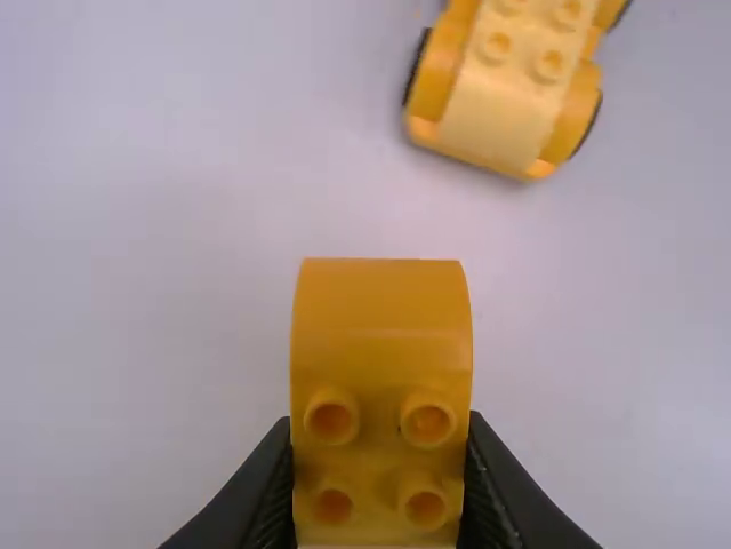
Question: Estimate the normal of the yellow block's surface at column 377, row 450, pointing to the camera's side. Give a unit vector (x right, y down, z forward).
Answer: (-0.04, 0.12, -0.99)

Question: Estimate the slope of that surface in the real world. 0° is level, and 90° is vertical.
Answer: 7 deg

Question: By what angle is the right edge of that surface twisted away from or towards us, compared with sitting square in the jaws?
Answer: towards us by 1 deg

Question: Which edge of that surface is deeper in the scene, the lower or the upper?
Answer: the lower edge

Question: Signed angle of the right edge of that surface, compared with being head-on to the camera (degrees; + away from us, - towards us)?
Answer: -1

